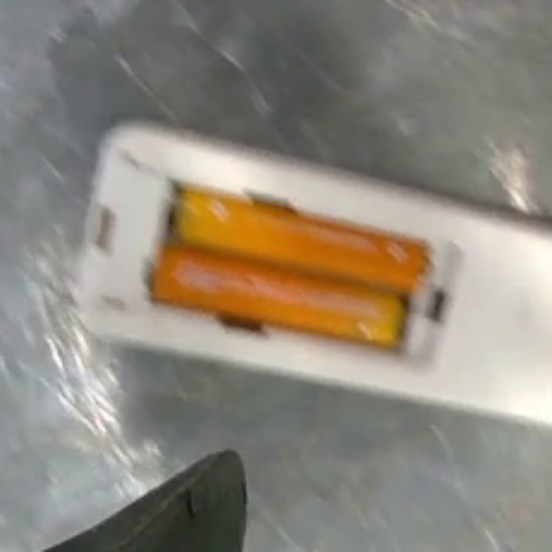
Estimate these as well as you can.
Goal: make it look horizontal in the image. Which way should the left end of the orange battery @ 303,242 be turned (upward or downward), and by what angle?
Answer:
turn it downward by 15°
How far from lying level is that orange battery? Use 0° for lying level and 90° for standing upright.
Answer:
1°
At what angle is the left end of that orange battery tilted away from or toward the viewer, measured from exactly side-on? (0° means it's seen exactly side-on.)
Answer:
toward the viewer by 4°
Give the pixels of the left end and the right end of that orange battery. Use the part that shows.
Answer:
174,208 and 426,273
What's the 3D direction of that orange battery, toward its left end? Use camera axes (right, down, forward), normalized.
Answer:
[-0.97, -0.24, -0.05]
